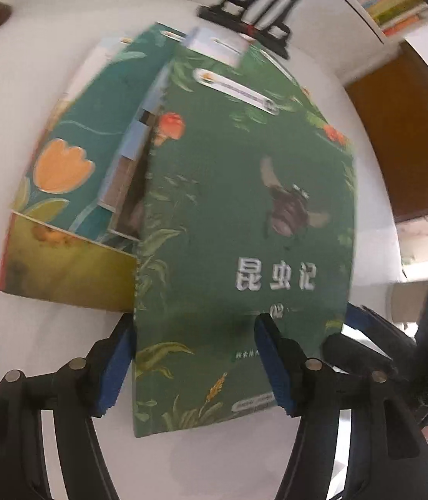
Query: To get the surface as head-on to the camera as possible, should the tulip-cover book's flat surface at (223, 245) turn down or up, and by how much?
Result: Turn it 2 degrees up.
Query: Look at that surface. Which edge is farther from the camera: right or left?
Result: Right.
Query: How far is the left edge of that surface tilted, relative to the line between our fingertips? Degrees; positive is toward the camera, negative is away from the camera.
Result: 22
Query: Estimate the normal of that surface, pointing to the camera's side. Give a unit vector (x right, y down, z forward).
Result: [0.46, 0.04, -0.89]
